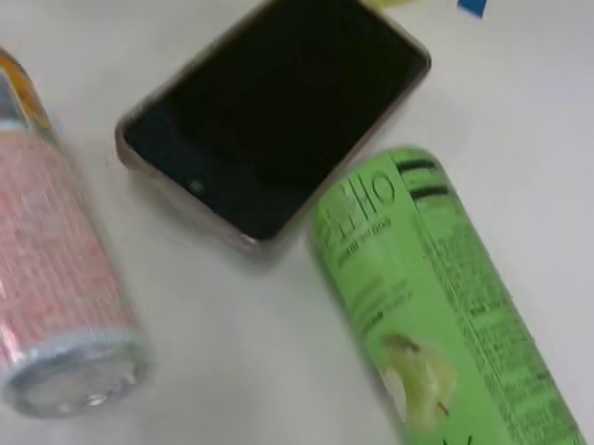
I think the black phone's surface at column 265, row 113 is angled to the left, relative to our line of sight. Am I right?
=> no
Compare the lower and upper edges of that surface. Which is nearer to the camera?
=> the lower edge
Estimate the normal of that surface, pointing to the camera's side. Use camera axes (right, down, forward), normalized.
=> (0.25, -0.59, -0.77)
